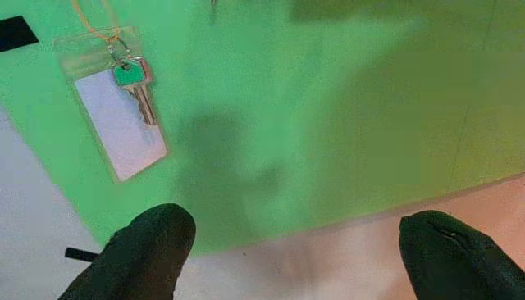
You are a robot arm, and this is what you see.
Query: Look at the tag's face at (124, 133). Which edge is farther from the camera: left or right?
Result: the right edge
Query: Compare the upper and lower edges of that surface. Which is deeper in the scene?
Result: the lower edge
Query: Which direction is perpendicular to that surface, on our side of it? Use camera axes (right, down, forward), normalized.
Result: (0.72, 0.21, -0.66)
